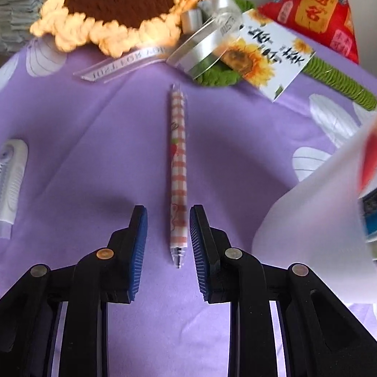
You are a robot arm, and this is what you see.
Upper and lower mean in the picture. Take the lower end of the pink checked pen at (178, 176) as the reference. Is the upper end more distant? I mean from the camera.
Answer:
yes
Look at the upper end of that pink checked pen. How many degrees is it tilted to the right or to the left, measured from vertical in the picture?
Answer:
0 degrees
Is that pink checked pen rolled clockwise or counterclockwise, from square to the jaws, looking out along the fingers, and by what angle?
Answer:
1 degree CW
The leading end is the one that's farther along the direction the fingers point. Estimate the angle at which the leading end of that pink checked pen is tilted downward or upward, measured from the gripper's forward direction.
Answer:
47 degrees up
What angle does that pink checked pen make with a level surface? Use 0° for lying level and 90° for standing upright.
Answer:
0 degrees
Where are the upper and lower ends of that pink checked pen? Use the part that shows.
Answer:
(177, 84) and (178, 268)
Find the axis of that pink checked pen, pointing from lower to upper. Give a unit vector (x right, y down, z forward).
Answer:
[-0.02, -0.94, 0.34]
